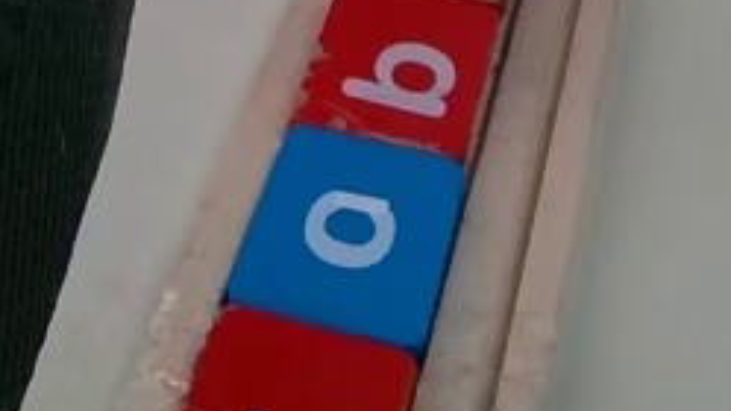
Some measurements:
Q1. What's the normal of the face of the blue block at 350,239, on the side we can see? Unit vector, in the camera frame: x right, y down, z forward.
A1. (0.00, -0.43, -0.90)

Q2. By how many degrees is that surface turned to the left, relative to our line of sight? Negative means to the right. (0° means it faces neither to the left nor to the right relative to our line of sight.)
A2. 1

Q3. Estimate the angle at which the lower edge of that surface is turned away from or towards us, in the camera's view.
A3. towards us by 24°

